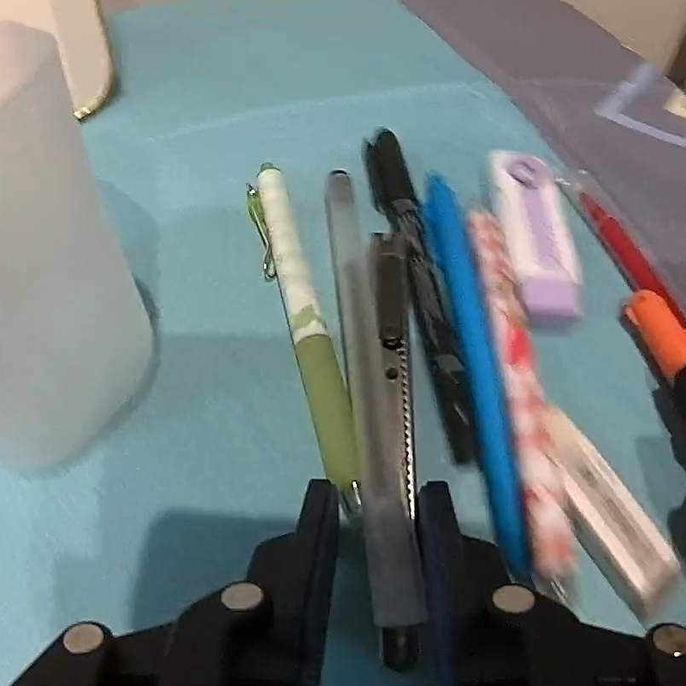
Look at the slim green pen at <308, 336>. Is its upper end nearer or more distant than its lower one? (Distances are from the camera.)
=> more distant
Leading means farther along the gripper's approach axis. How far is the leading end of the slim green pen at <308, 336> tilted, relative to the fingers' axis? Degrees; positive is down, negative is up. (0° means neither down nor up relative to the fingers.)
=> -46
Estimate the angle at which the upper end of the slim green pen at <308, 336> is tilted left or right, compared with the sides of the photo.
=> 16 deg left
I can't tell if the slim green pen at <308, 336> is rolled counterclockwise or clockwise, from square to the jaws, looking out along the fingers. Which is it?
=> counterclockwise
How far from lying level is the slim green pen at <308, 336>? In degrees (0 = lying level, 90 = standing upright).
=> 1 deg
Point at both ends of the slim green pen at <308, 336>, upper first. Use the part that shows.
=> <261, 165> and <360, 506>
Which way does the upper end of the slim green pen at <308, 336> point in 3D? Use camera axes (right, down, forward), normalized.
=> x=-0.27, y=-0.82, z=0.51
